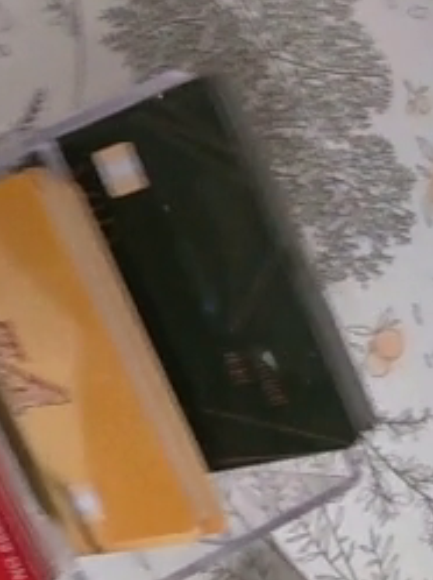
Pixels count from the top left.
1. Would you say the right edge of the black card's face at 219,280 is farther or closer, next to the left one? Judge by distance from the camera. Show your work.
Normal (right, down, forward): x=-0.23, y=0.35, z=-0.91
Result: closer
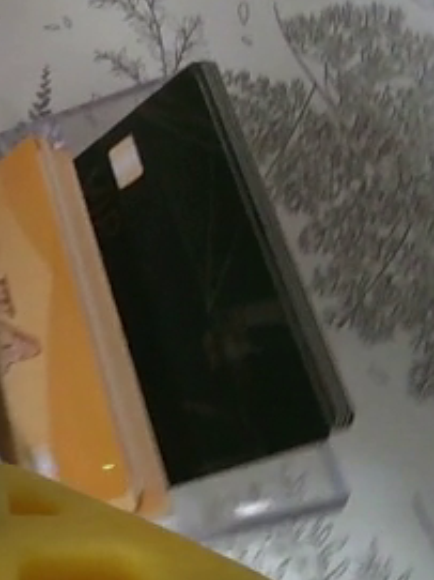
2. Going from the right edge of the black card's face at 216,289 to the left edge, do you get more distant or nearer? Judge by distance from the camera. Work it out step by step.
Normal (right, down, forward): x=-0.57, y=-0.04, z=-0.82
Result: more distant
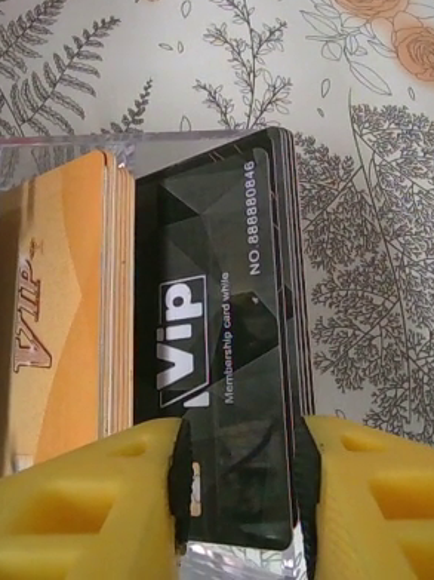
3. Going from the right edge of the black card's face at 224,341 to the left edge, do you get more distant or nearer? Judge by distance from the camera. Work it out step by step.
Normal (right, down, forward): x=-0.56, y=-0.14, z=-0.82
Result: more distant
